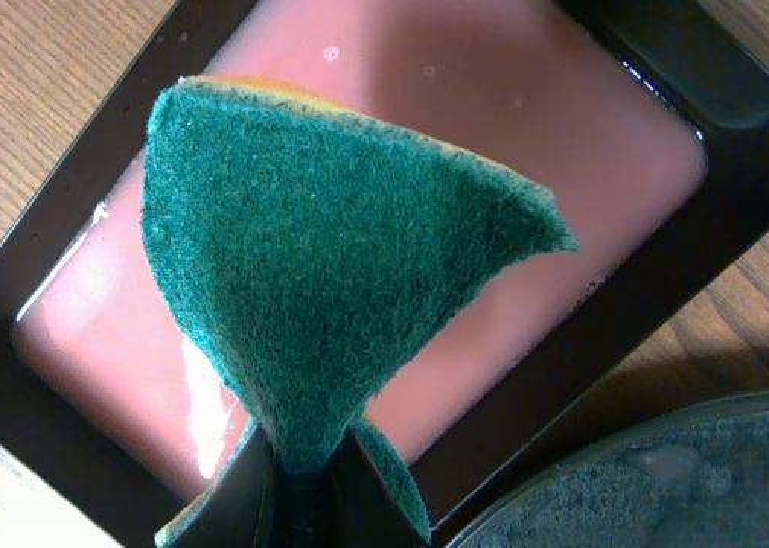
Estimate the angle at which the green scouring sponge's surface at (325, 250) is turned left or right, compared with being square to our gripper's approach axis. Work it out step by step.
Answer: Normal (right, down, forward): x=0.10, y=0.11, z=-0.99
Fingers: x=-0.14, y=-0.44, z=0.89
Result: 3 deg left
